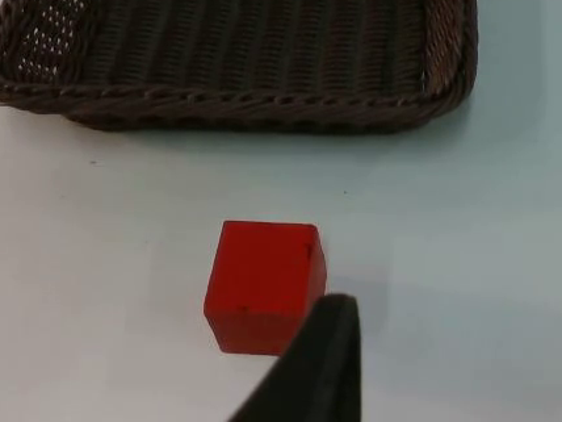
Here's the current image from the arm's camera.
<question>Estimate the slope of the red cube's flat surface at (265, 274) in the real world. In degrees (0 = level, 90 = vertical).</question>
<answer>3 degrees</answer>
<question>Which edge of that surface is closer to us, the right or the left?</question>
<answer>the right edge</answer>
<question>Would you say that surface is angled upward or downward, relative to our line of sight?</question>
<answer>upward</answer>
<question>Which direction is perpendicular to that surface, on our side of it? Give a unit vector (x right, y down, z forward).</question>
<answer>[-0.18, -0.52, -0.83]</answer>
